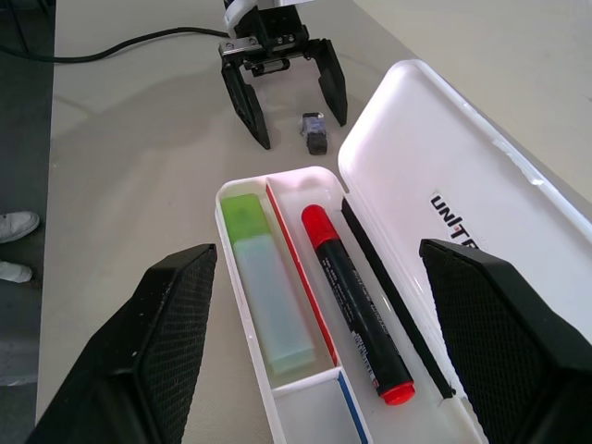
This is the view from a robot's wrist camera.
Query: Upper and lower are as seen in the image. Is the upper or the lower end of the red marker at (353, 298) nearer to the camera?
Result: the lower end
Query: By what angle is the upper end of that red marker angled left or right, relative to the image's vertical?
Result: left by 25°
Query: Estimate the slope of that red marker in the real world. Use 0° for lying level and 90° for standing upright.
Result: 0°
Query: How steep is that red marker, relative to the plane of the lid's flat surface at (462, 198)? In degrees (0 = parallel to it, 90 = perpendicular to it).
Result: 0°
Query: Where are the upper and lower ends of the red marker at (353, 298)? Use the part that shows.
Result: (310, 205) and (401, 403)
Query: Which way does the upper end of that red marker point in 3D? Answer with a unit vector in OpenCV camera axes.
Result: [-0.32, -0.76, 0.56]
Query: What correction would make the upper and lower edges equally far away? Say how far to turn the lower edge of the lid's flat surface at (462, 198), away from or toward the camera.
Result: turn it away from the camera by 2°
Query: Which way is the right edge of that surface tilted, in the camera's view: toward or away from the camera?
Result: toward the camera
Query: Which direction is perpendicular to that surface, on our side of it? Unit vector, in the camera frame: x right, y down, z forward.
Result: [-0.87, 0.01, -0.50]
